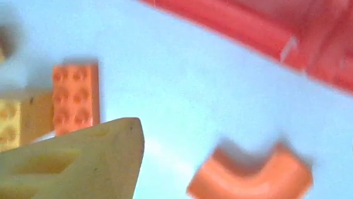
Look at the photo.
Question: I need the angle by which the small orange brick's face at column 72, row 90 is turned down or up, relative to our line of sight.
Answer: Down by 11°.

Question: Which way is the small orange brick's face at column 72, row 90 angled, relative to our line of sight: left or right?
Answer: Left.

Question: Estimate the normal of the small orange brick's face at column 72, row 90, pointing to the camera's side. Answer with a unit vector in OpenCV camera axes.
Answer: x=-0.26, y=0.21, z=-0.94

